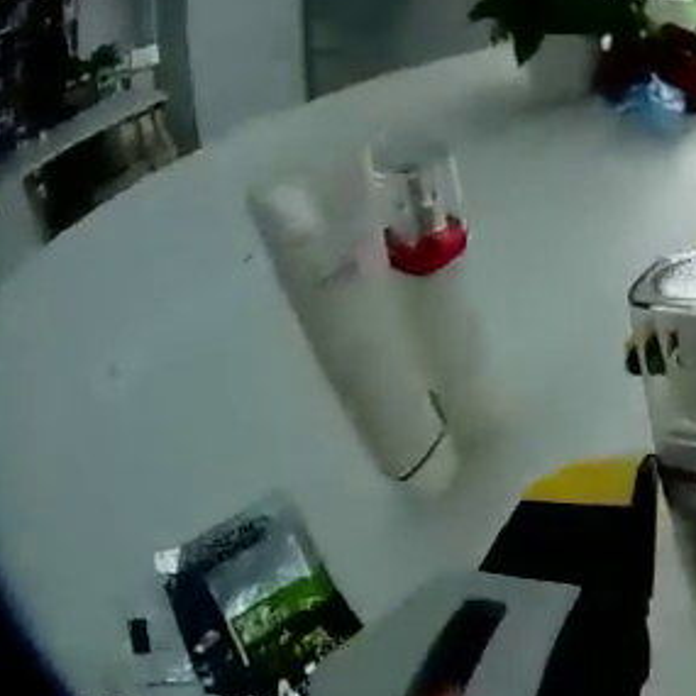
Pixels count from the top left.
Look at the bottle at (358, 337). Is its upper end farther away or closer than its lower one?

closer

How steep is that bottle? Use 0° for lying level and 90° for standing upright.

85 degrees

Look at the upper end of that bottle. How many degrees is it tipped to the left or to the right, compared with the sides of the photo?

left by 25 degrees

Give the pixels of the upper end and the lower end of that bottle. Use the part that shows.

(298, 174) and (443, 489)

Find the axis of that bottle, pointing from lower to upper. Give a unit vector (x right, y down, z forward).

x=-0.38, y=-0.73, z=-0.56

